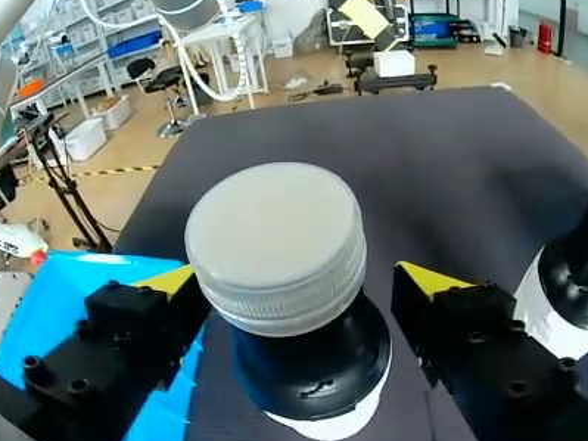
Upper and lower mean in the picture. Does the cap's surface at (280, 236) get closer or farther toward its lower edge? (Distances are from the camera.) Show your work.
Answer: Normal (right, down, forward): x=-0.12, y=-0.59, z=-0.80
Result: Closer
